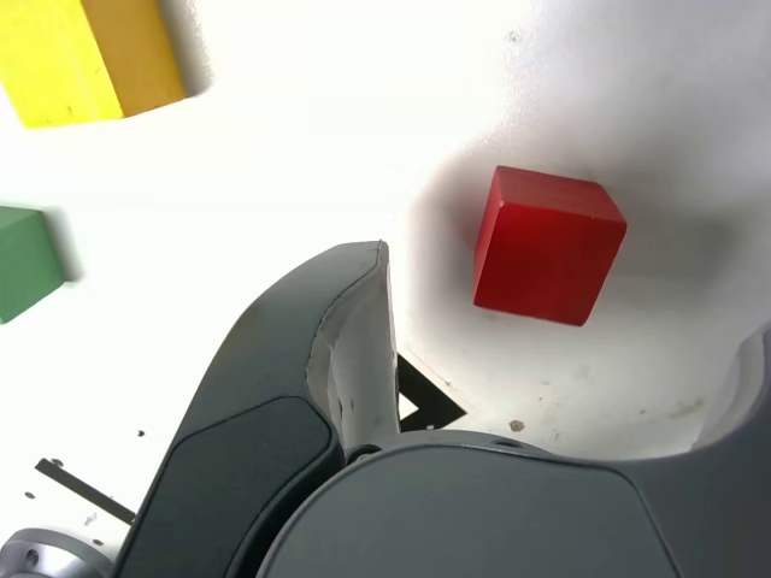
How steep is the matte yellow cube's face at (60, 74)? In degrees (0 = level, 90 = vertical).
1°
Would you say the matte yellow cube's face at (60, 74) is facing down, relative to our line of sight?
yes
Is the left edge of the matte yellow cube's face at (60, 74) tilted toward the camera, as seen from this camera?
no
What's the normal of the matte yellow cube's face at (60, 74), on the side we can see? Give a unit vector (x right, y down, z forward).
[-0.15, 0.49, -0.86]
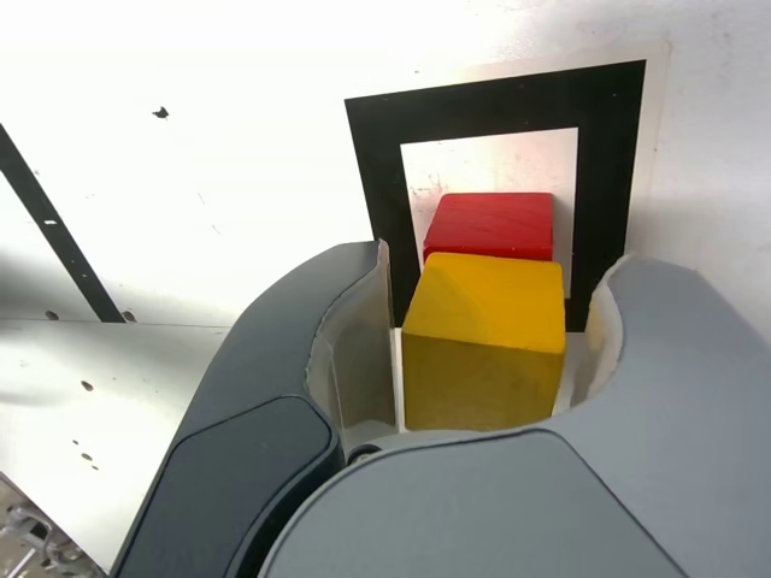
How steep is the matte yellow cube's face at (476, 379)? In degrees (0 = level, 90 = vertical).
9°
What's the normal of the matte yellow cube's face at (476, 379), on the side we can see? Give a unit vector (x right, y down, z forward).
[-0.26, 0.45, -0.85]
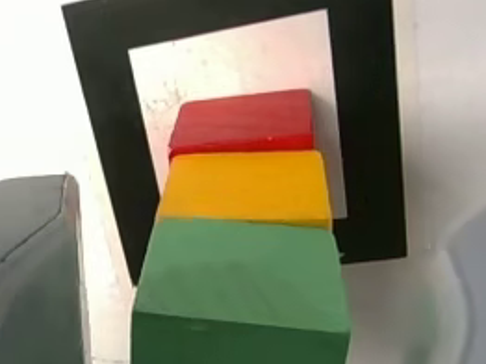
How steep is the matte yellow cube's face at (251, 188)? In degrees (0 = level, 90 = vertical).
88°
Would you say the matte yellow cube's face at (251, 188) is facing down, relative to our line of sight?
no
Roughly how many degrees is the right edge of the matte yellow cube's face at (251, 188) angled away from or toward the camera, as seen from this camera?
1° toward the camera
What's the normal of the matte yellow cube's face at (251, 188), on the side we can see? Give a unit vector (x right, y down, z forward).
[-0.01, -0.90, -0.44]
